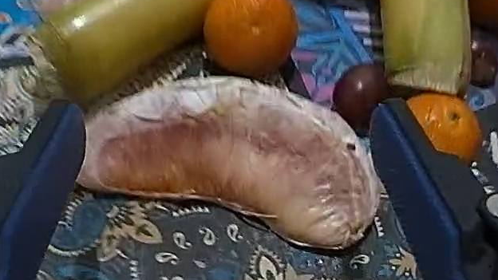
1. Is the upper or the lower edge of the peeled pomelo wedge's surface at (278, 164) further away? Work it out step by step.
Normal (right, down, forward): [-0.06, -0.22, -0.97]
Result: the upper edge
